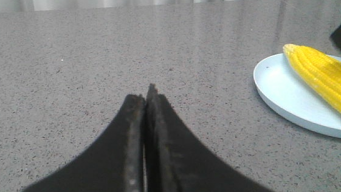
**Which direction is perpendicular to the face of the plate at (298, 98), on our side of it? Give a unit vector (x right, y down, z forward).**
(0.03, -0.81, -0.59)

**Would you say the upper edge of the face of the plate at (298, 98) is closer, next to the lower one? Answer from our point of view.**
No.

